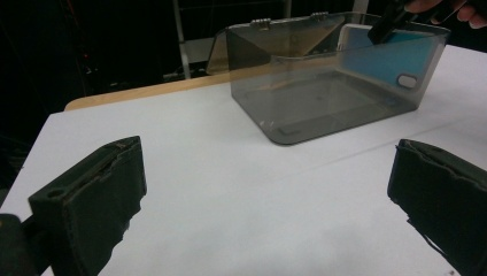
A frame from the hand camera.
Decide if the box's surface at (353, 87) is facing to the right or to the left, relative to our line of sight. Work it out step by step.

Normal (right, down, forward): (0.37, 0.52, -0.77)
Result: Right

